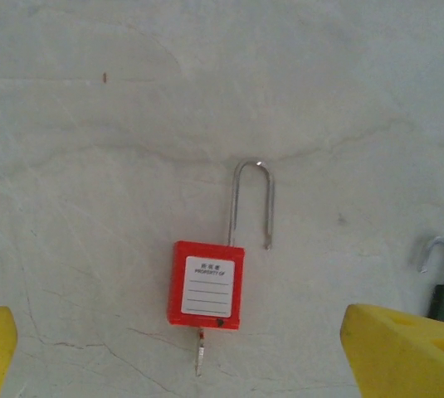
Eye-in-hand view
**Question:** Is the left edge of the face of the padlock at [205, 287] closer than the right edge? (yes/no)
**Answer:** yes

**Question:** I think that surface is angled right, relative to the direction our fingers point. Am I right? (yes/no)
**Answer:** yes

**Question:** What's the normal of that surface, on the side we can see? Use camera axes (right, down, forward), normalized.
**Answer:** (0.26, -0.17, -0.95)

